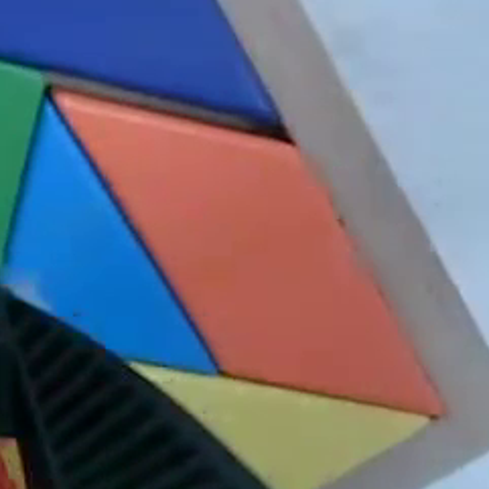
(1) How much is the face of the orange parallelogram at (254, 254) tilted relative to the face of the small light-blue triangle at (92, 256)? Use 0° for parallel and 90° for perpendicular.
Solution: 2 deg
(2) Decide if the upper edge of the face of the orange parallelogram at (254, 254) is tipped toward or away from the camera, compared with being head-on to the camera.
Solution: toward the camera
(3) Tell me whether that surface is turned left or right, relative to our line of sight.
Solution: right
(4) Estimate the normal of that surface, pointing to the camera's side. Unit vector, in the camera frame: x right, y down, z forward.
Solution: [0.28, 0.31, -0.91]
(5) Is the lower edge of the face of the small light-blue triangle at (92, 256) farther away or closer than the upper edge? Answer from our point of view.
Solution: farther away
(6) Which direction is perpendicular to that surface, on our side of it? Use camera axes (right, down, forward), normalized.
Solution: [0.24, 0.31, -0.92]
